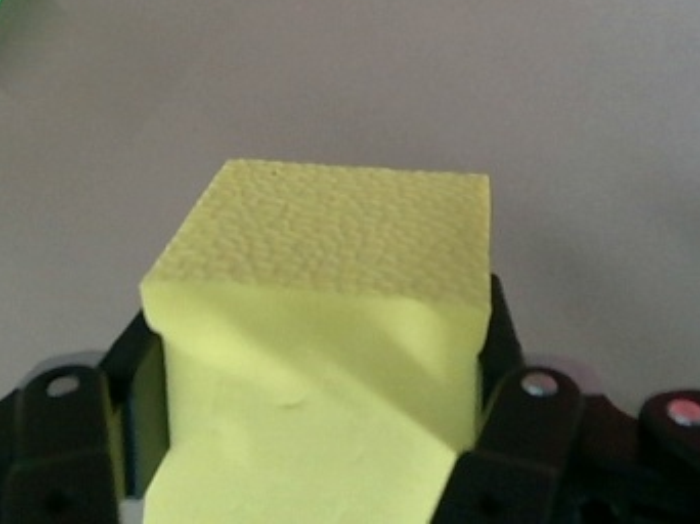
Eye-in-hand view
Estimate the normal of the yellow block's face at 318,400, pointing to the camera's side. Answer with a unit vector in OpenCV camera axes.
(-0.15, 0.45, -0.88)

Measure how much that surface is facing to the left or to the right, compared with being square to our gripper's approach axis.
Left by 7 deg.

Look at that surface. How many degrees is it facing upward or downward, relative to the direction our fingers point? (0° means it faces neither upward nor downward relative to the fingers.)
Down by 7 deg.

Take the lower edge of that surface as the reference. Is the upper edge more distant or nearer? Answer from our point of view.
Nearer.

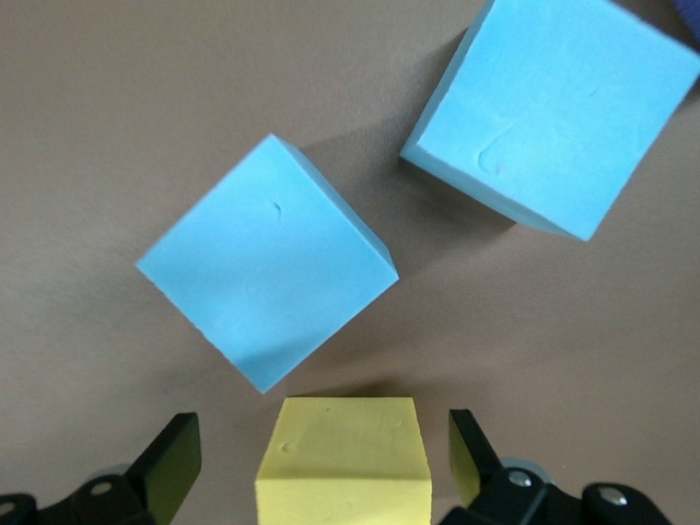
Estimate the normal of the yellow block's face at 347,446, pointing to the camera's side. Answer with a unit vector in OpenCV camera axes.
(0.00, -0.97, -0.24)

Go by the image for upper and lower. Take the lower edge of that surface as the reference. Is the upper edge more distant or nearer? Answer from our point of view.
More distant.

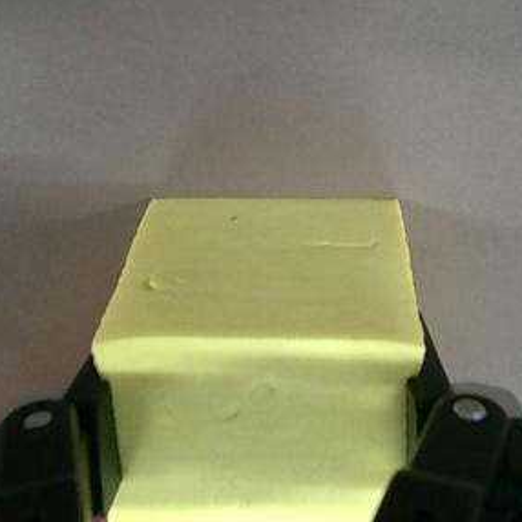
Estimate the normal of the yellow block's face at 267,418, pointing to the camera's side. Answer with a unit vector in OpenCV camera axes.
(-0.05, 0.42, -0.91)

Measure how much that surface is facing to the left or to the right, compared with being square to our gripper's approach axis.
0 deg.

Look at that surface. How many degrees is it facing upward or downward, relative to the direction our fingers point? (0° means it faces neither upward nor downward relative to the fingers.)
Down by 4 deg.

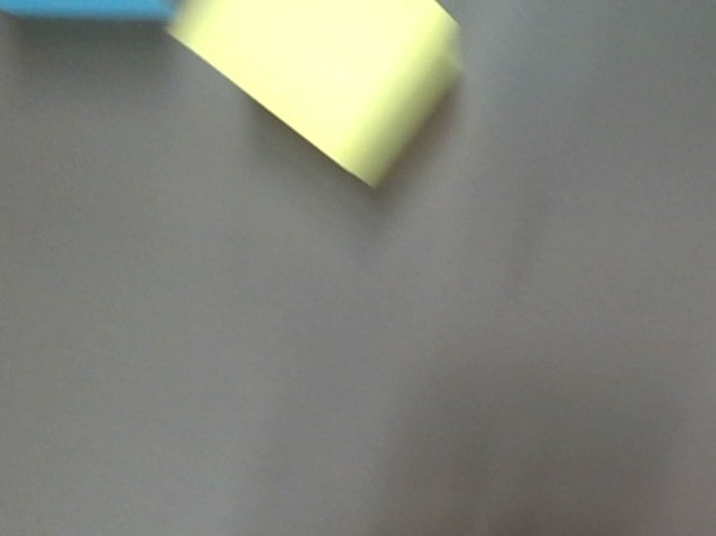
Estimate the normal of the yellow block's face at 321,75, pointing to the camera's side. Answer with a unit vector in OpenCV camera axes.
(-0.17, 0.03, -0.99)

